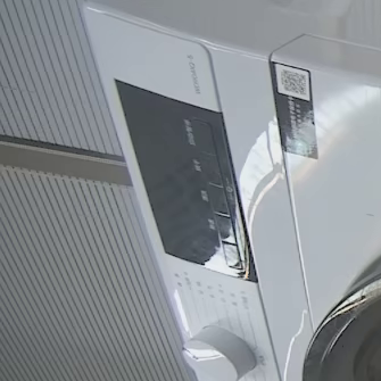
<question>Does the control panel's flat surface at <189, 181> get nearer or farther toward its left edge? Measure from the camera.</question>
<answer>farther</answer>
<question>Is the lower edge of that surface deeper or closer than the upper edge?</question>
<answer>deeper</answer>
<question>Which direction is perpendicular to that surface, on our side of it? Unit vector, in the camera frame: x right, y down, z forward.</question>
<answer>[-0.64, 0.45, -0.63]</answer>
